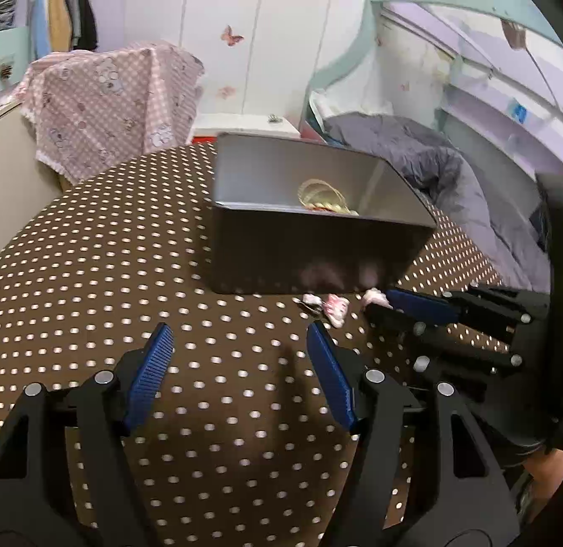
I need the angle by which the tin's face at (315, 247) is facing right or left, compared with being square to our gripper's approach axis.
1 degree right
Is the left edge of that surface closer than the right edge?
Yes
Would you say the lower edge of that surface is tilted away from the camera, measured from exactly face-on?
Yes
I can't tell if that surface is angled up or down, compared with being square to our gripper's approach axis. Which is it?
Down
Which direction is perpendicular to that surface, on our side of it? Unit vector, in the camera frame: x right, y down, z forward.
x=0.12, y=0.77, z=-0.62
